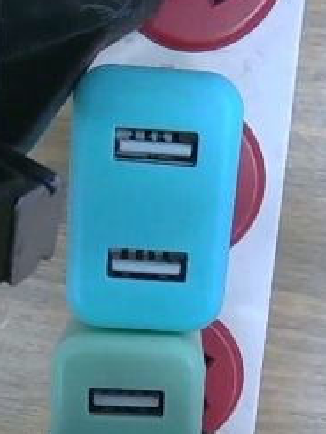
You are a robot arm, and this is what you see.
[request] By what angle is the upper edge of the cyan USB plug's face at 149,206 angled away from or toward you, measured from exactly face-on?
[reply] toward by 2 degrees
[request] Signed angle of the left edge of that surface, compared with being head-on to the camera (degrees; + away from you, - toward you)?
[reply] -2
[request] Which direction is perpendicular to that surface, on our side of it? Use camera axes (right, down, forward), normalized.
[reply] (0.05, 0.05, -1.00)
